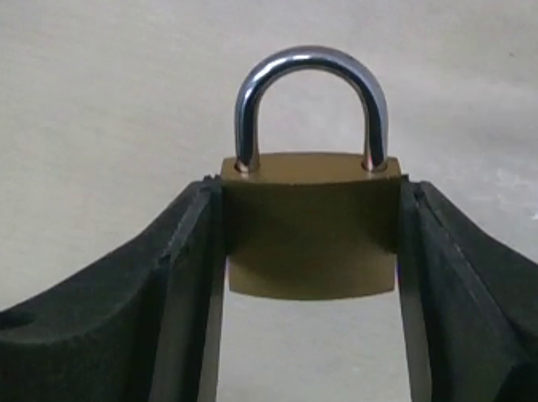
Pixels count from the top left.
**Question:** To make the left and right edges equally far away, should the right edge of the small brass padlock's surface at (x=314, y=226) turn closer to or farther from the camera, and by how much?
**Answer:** Turn it farther from the camera by 1°.

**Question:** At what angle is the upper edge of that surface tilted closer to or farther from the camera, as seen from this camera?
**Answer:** Closer by 37°.

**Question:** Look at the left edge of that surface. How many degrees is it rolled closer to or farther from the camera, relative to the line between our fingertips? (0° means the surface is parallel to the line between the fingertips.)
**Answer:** 0°.

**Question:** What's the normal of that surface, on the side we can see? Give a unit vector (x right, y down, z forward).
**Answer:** (-0.07, 0.57, -0.82)

